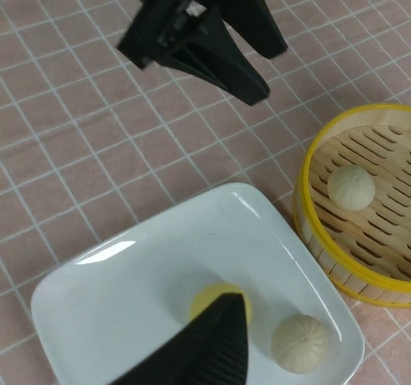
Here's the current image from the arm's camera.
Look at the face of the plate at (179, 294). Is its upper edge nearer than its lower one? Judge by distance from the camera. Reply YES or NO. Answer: NO
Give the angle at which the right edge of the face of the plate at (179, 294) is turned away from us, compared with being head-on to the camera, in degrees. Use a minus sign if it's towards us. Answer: -5
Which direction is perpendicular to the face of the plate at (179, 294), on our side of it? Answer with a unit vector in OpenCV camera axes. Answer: (-0.02, -0.48, -0.88)
